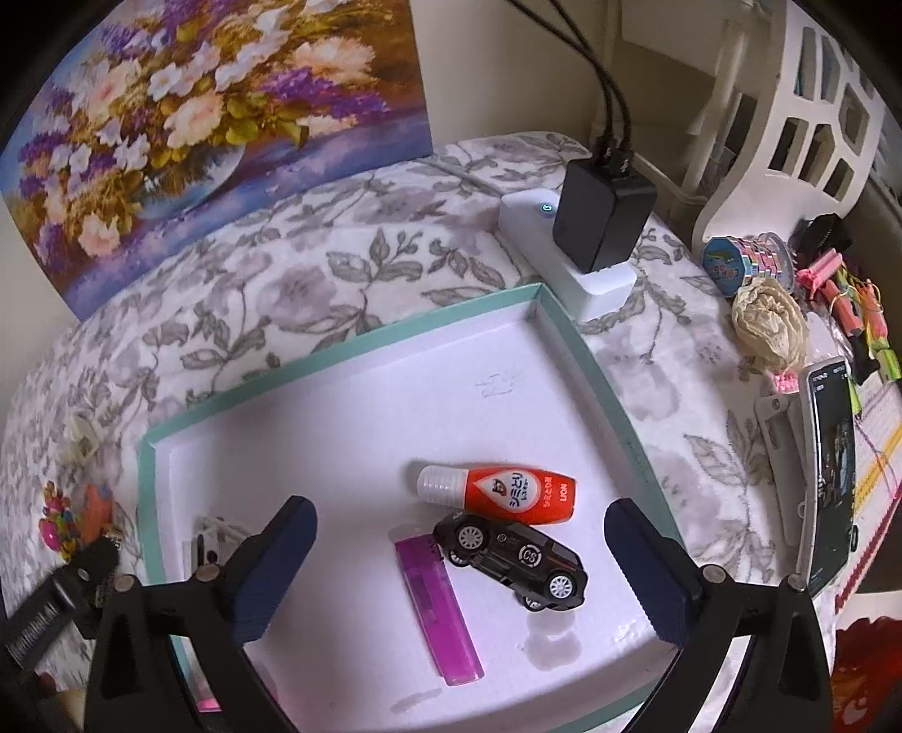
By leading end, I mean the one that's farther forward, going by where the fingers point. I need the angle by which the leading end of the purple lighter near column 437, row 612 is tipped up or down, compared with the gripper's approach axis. Up by 50 degrees
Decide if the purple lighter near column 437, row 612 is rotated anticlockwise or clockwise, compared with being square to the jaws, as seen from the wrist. Anticlockwise
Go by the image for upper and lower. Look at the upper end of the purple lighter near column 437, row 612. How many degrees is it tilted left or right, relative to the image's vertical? Left by 21 degrees
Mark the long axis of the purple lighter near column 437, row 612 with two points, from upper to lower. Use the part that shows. column 411, row 537 and column 466, row 684
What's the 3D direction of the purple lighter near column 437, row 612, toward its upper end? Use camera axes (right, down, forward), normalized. (-0.32, -0.82, 0.47)
